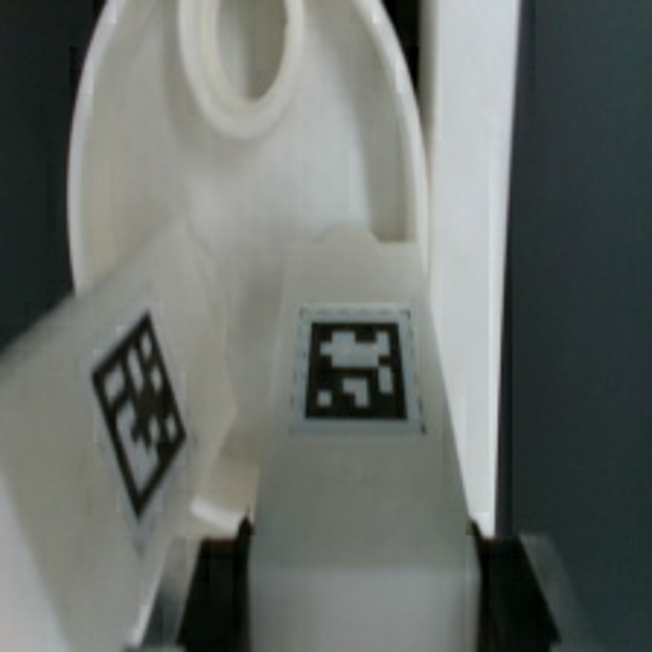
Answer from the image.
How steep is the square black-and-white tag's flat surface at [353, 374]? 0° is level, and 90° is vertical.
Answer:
69°.
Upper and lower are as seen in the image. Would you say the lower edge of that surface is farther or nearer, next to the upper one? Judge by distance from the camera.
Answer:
Nearer.
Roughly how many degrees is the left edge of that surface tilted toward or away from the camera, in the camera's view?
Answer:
3° toward the camera.
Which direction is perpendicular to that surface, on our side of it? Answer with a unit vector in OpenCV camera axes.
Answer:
[-0.01, -0.80, -0.60]
